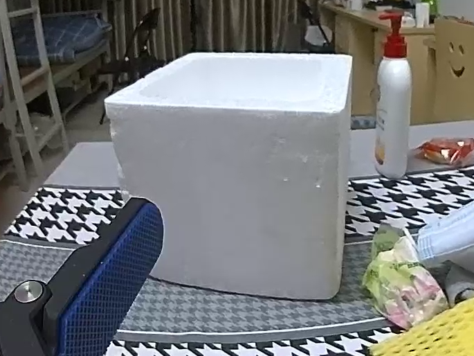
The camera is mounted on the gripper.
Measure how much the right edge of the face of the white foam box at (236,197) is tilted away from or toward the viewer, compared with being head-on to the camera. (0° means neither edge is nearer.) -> Toward the viewer by 15 deg.
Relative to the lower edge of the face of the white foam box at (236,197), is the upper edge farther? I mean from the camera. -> No.
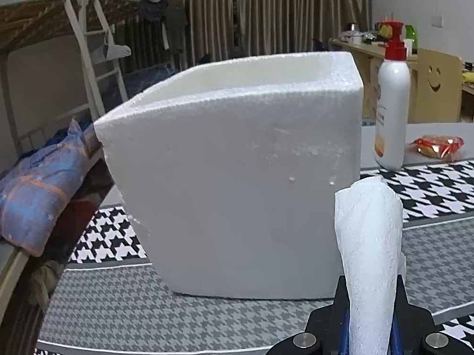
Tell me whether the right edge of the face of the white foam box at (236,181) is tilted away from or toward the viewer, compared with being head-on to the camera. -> Toward the viewer.
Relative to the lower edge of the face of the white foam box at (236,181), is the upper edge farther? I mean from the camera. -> No.
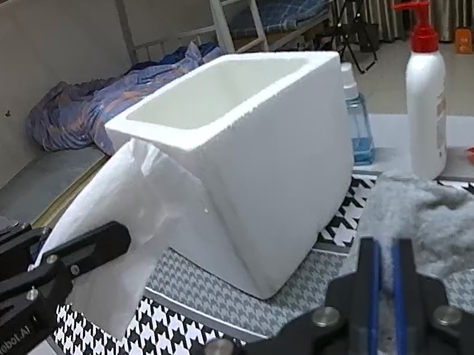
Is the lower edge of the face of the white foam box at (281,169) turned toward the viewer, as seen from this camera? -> No.
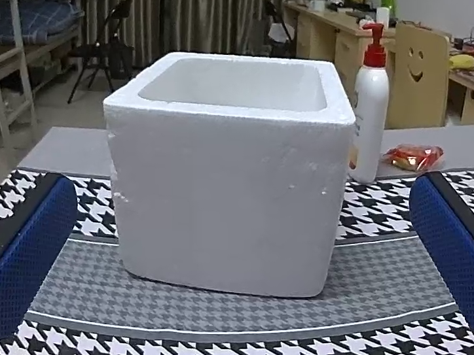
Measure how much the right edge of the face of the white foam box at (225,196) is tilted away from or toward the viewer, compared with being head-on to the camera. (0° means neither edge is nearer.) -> Toward the viewer by 11 deg.
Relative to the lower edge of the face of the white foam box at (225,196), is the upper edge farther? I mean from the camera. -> No.
